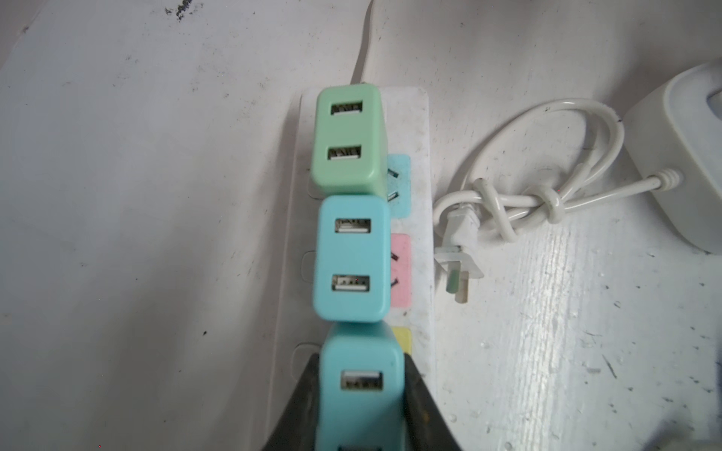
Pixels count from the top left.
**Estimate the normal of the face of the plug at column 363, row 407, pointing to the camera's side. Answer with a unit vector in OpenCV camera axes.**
[0.02, -0.17, -0.99]

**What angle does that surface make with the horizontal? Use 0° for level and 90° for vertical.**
7°

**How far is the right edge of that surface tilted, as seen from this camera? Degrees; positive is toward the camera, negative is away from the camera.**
-2

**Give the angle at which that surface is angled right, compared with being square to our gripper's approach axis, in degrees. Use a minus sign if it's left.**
0

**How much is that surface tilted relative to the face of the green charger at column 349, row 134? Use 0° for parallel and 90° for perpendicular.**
10°

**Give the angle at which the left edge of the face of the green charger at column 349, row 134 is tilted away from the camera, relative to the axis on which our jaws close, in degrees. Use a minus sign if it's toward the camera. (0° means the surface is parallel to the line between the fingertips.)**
9

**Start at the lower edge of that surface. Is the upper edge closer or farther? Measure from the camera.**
farther

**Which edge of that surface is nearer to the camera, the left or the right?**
the right edge

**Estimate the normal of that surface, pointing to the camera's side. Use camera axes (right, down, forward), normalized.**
[-0.13, -0.24, -0.96]

